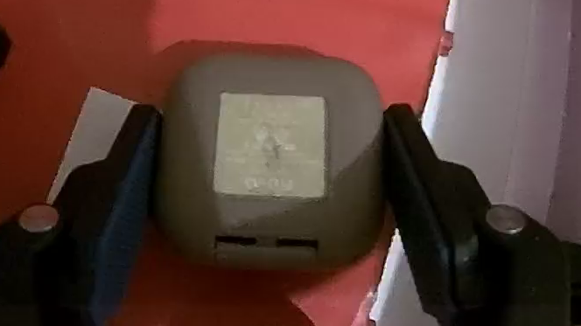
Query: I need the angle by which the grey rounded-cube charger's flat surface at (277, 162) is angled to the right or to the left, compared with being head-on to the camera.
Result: 0°
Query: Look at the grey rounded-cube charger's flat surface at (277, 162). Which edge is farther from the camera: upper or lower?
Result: Upper
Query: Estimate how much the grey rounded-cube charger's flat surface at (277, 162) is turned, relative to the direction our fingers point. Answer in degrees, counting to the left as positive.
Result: 1
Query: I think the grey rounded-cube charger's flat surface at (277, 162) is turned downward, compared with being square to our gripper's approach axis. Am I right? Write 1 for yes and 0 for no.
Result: 0
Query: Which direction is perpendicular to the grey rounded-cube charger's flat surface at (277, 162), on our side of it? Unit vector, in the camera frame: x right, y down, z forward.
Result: (0.02, -0.19, -0.98)
